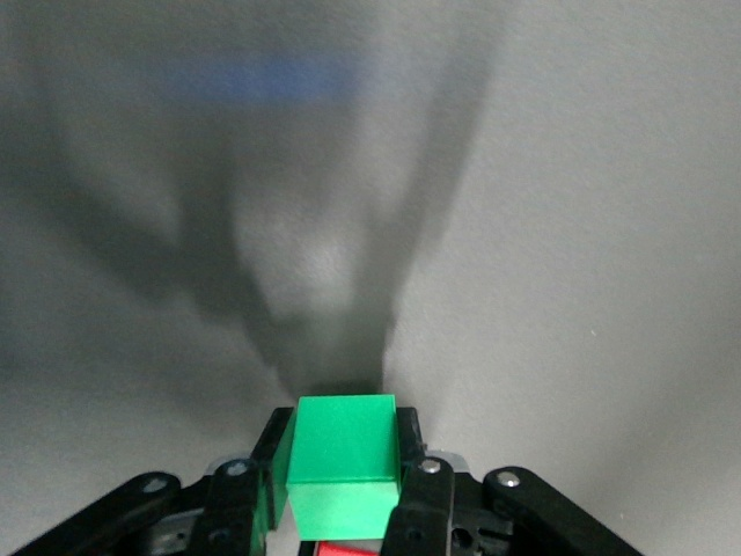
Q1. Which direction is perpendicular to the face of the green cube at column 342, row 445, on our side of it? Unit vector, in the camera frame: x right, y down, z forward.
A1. [0.01, -0.81, -0.58]

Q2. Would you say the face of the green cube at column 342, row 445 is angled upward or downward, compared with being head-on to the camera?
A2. Up

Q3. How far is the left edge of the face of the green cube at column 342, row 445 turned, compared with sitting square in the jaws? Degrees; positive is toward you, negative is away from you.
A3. 2

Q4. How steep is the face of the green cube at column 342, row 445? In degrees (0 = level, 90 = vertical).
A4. 88°

